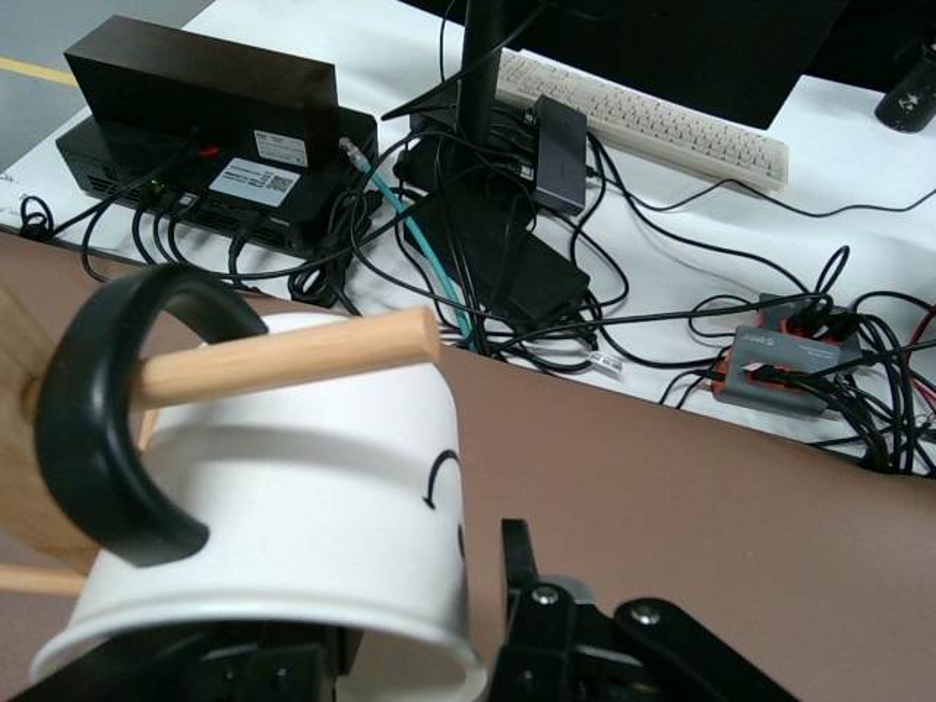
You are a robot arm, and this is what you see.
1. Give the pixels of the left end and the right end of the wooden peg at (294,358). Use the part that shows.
(127,389) and (439,331)
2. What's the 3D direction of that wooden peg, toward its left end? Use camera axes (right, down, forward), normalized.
x=-0.95, y=0.16, z=0.26
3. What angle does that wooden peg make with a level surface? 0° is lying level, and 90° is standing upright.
24°.
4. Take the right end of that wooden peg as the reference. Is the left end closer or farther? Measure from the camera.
Farther.
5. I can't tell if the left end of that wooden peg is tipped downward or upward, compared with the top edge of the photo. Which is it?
Down.
